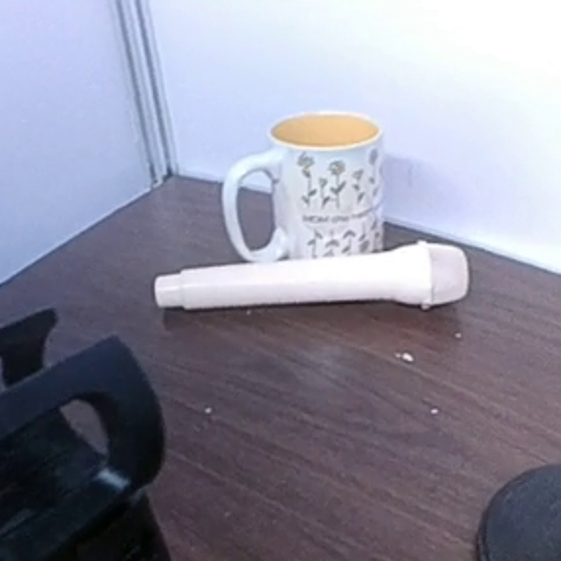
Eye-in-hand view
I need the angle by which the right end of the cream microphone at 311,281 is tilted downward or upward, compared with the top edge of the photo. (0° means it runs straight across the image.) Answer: 4 degrees up.
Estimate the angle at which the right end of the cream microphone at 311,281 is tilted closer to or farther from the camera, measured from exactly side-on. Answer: 4 degrees closer.
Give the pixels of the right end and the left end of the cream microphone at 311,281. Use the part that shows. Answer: 468,274 and 155,294
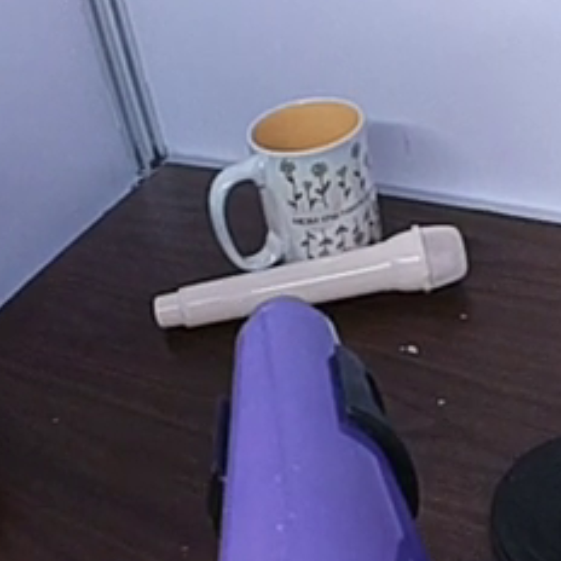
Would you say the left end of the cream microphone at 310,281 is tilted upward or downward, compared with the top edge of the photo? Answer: Down.
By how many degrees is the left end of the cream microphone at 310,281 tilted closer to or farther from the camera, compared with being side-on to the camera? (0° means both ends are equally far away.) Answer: 8 degrees farther.
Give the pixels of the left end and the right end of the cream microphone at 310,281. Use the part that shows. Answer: 154,312 and 466,250
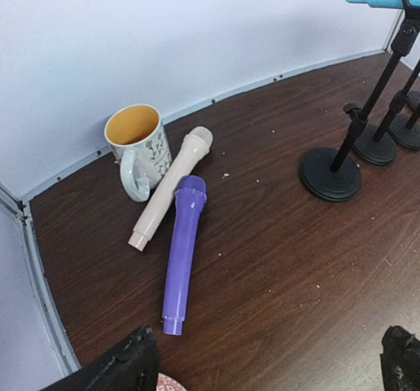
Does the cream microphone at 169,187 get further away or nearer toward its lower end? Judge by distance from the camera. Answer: Nearer.
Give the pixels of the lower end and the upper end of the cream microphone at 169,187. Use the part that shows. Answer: 135,247 and 207,128
